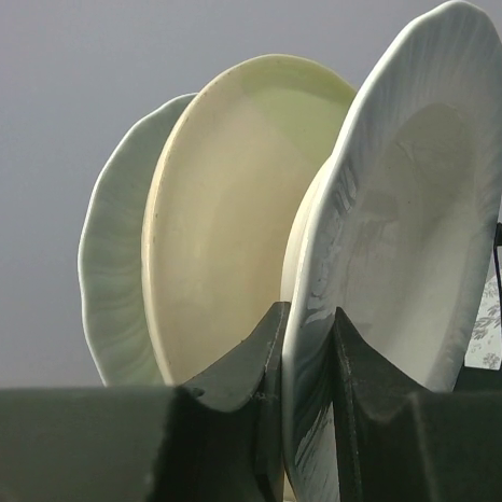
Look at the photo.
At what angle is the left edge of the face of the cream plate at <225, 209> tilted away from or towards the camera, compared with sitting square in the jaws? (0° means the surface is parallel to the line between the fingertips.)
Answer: towards by 54°
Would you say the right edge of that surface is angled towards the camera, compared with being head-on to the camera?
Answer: no
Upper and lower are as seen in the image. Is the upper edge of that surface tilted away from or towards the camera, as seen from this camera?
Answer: away
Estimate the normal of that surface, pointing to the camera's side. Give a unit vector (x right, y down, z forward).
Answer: (0.71, -0.10, -0.70)
